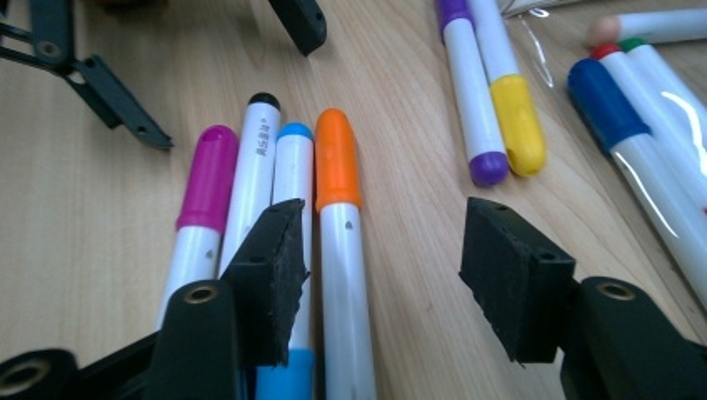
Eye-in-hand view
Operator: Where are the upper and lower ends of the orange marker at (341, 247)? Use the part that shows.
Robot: (330, 109) and (354, 399)
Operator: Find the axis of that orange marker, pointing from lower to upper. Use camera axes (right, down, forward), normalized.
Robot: (-0.09, -0.90, 0.43)
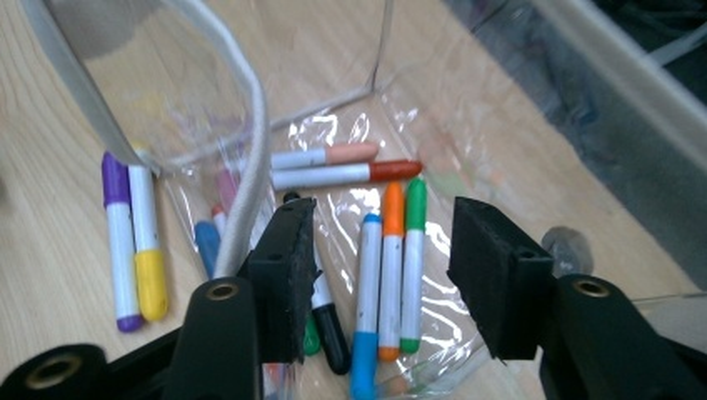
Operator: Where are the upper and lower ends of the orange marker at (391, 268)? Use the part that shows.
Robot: (394, 182) and (387, 361)
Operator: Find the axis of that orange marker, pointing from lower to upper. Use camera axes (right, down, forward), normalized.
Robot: (0.08, -0.93, 0.37)
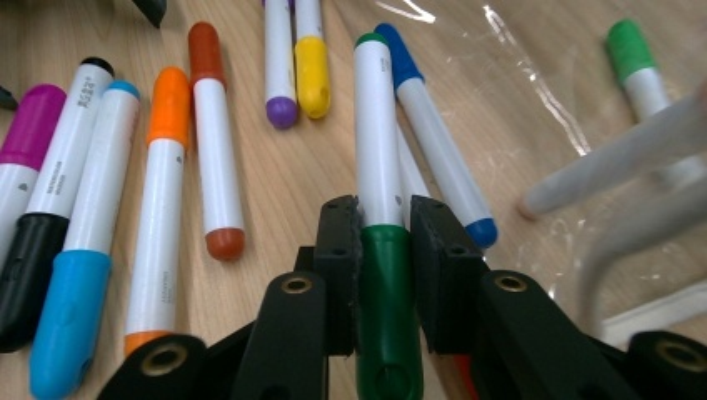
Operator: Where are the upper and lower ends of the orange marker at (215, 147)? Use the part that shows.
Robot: (200, 22) and (230, 259)
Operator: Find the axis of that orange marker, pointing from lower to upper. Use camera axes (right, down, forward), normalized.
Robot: (-0.27, -0.86, 0.43)
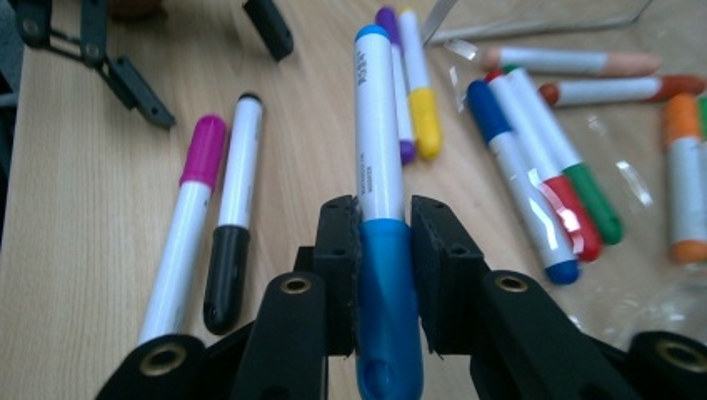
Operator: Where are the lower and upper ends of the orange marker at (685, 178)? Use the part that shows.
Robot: (692, 263) and (679, 94)
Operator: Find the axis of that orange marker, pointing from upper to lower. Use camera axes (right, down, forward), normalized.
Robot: (-0.38, 0.79, -0.48)
